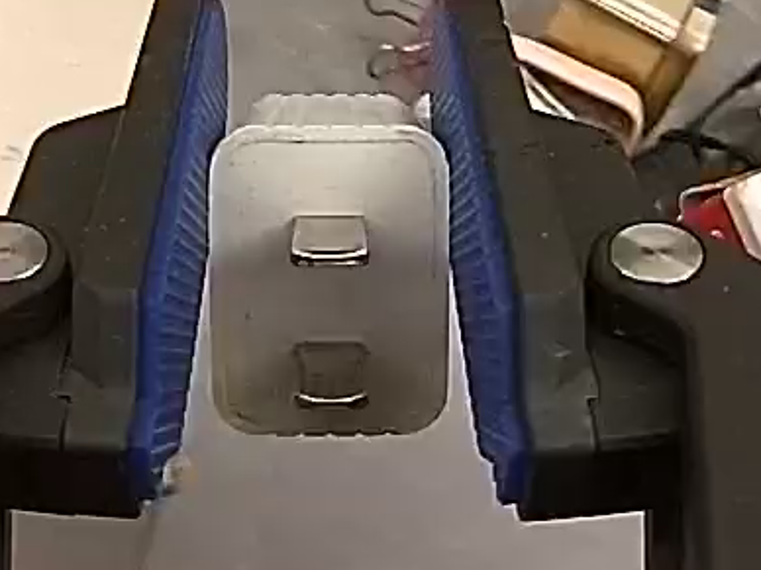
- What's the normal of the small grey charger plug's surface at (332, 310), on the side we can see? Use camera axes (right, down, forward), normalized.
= x=-0.02, y=0.42, z=-0.91
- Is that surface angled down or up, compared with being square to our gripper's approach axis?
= up
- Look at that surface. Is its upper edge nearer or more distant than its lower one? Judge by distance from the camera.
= nearer
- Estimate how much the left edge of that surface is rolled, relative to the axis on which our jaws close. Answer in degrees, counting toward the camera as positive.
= -5
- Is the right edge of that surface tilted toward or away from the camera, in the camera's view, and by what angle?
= toward by 4°
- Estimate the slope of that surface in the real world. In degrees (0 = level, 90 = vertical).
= 59°
